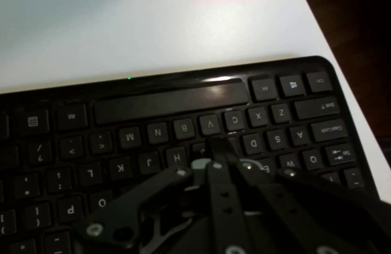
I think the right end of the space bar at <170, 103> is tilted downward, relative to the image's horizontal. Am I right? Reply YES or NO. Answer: NO
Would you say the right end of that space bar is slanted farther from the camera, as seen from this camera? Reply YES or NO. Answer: YES
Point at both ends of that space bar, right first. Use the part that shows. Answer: <247, 91> and <94, 115>
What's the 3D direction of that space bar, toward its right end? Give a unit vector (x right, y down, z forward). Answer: (0.95, -0.16, 0.26)
